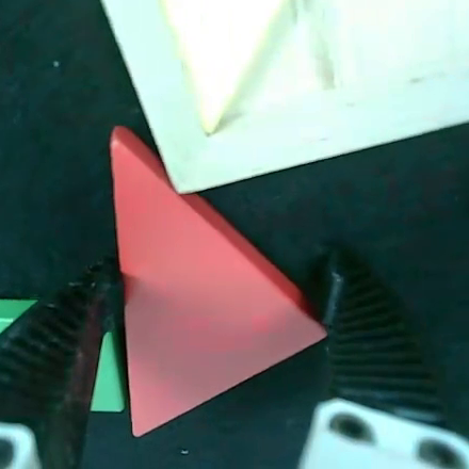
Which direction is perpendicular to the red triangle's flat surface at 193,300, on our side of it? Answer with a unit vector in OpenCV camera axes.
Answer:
x=-0.06, y=0.55, z=-0.83
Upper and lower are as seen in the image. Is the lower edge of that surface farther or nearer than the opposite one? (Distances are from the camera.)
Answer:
farther
